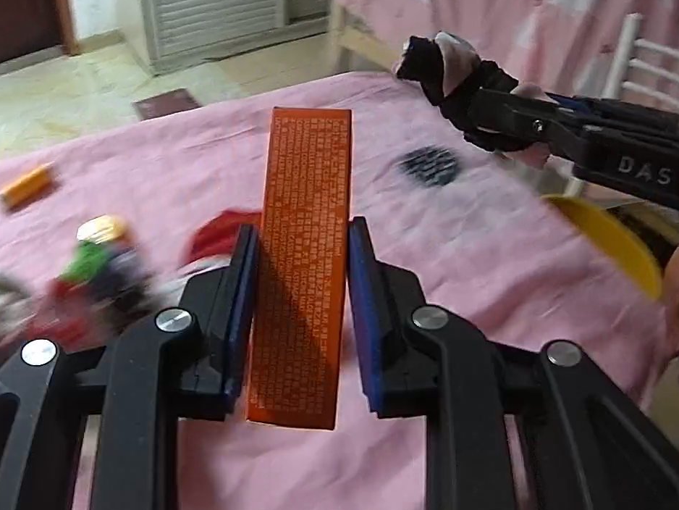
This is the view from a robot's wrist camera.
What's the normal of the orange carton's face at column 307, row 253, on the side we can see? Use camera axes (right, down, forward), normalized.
[-0.03, -0.29, -0.95]
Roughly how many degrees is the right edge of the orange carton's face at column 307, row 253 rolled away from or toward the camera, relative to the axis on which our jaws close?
toward the camera by 7°
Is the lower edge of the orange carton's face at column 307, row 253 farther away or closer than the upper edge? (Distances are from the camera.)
closer
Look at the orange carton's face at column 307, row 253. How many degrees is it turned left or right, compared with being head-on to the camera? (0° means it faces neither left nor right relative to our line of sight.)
left by 6°
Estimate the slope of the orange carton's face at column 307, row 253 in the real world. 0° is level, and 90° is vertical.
25°
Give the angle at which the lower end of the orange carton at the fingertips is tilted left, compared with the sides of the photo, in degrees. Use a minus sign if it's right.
6
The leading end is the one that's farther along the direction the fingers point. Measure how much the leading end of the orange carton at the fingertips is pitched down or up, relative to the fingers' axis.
up by 41°
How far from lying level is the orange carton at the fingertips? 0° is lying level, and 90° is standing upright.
24°
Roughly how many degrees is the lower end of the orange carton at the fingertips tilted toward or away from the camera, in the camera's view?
toward the camera by 17°
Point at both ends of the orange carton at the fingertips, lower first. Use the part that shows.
column 285, row 427 and column 317, row 106
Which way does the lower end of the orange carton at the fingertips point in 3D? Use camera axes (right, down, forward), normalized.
[-0.06, 0.95, -0.29]
